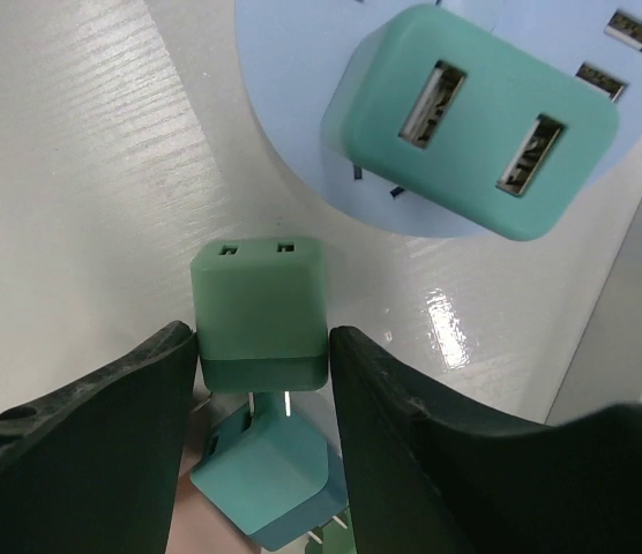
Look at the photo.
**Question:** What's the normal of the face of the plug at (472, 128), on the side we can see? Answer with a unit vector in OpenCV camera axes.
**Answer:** [0.06, 0.35, -0.94]

